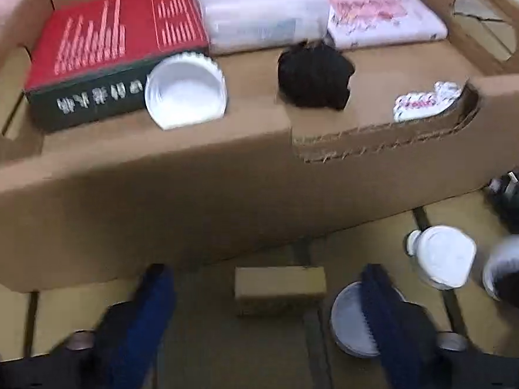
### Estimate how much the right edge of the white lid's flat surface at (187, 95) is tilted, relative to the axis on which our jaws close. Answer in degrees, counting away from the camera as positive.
4

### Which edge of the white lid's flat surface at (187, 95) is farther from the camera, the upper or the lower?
lower

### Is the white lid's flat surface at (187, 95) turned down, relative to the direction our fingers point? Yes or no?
yes

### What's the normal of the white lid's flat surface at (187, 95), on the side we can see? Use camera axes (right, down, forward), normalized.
[0.07, 0.46, -0.88]

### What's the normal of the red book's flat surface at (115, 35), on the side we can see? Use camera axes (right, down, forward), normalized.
[0.01, -0.55, -0.84]

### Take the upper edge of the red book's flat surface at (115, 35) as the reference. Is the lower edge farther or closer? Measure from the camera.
closer

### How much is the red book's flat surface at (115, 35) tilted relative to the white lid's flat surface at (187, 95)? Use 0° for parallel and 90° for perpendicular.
61°

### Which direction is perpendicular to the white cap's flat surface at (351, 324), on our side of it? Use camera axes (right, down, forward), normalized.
[0.00, -0.56, -0.83]

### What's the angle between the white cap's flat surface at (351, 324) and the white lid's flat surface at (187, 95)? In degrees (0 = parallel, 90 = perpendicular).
62°

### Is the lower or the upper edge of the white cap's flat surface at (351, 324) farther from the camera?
upper

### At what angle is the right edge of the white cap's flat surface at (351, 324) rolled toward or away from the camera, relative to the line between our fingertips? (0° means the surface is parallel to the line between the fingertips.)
0°

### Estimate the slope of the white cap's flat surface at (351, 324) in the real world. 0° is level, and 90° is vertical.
1°

